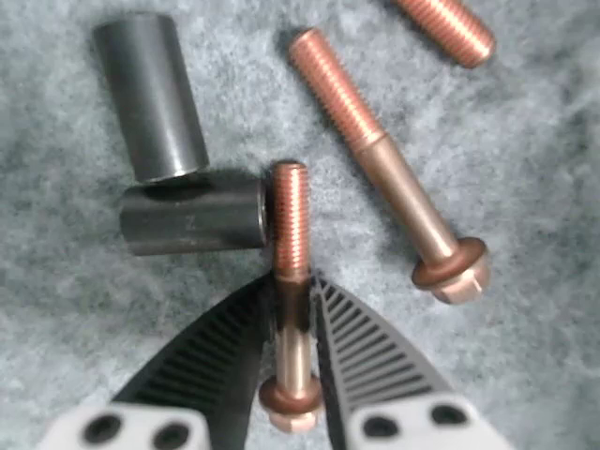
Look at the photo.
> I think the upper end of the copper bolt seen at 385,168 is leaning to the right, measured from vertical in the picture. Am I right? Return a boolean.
False
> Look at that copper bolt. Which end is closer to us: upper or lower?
The upper end
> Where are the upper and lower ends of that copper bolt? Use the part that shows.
298,36 and 472,299
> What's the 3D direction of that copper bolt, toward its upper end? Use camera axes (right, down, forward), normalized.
x=-0.58, y=-0.80, z=-0.17
